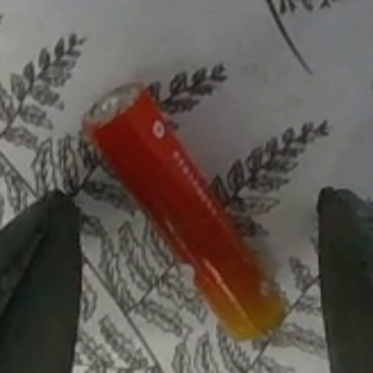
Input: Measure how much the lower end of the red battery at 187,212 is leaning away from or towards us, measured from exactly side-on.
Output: 25 degrees away from us
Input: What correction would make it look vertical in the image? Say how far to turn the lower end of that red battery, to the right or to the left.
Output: turn it 35 degrees to the left
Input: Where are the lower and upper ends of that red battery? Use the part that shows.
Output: 270,332 and 105,95
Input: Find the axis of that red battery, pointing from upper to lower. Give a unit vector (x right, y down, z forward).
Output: (0.52, 0.75, 0.40)
